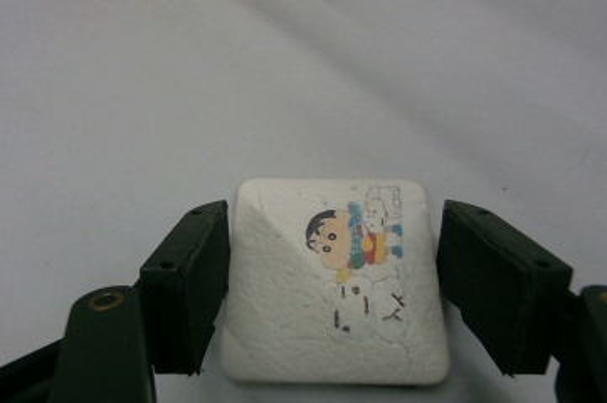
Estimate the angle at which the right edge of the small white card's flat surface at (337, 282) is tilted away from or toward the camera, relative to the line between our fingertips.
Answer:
2 degrees toward the camera
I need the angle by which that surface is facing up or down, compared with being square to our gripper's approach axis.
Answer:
43 degrees up
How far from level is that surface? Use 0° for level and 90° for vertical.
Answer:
1 degree
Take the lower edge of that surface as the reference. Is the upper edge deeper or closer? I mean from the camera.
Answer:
Deeper
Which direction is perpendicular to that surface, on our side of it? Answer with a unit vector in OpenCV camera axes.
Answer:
(-0.03, -0.42, -0.91)
